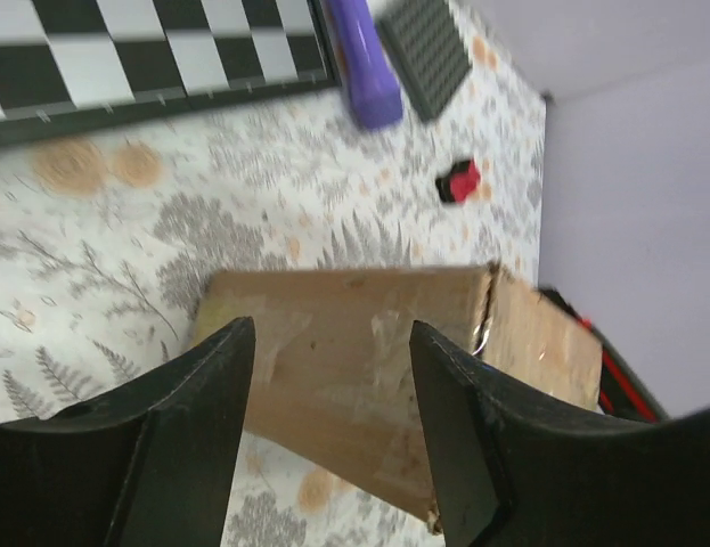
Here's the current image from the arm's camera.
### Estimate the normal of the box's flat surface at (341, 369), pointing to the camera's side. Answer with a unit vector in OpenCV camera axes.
[-0.65, -0.30, -0.70]

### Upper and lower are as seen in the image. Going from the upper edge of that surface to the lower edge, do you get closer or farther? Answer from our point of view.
closer

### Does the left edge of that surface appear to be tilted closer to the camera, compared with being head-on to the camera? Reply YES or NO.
NO

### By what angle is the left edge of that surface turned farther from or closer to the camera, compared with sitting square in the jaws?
farther by 42 degrees

